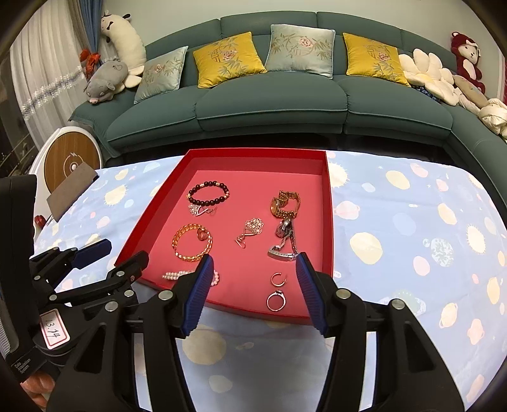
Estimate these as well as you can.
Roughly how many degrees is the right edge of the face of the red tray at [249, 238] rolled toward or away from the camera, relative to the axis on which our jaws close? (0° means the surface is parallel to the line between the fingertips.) 7 degrees toward
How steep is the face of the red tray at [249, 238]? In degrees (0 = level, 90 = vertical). 1 degree
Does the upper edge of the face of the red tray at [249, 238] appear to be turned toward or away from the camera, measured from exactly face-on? away
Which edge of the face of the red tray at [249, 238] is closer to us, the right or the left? right
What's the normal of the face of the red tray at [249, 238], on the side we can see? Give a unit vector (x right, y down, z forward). x=-0.13, y=-0.67, z=-0.73
